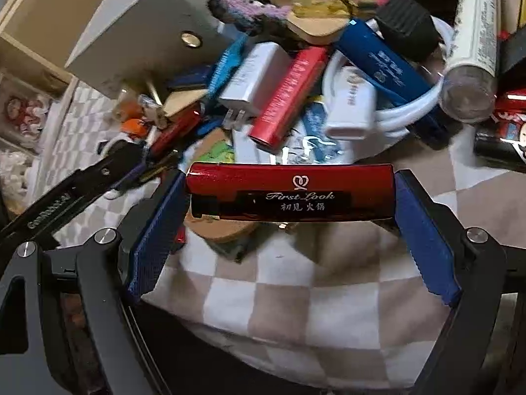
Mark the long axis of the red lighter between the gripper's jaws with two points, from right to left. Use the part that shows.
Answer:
(395,189) and (185,192)
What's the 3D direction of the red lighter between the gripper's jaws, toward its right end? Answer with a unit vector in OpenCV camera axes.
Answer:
(0.99, 0.00, -0.14)
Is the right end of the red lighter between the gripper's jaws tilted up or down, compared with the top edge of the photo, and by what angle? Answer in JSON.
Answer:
{"direction": "up", "degrees": 1}
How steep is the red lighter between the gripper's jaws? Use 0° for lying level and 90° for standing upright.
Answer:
32 deg.
